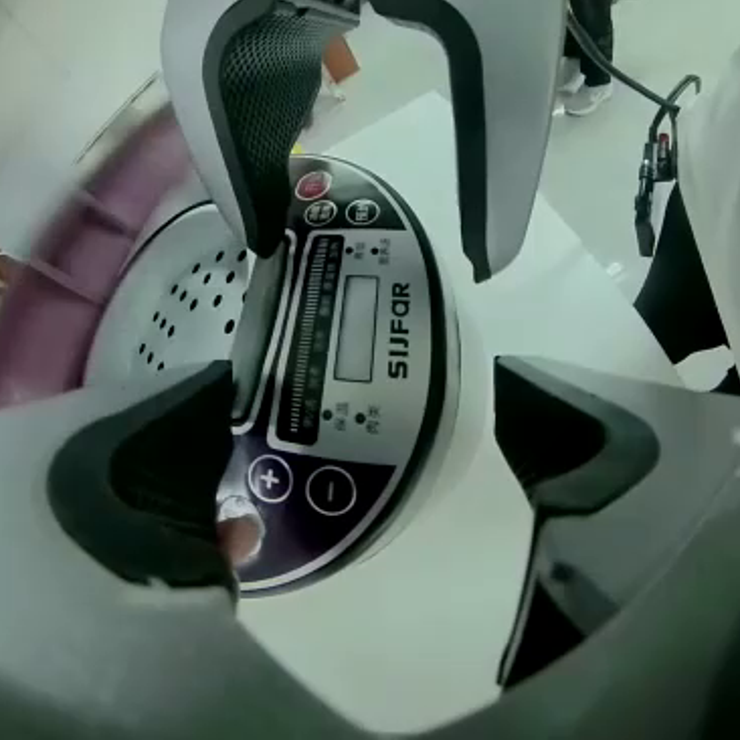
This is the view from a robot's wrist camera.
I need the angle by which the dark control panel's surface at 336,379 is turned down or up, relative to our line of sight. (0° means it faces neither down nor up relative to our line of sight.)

up by 7°

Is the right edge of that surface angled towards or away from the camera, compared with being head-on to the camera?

towards

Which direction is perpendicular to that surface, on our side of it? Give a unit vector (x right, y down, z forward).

x=-0.10, y=-0.14, z=-0.99

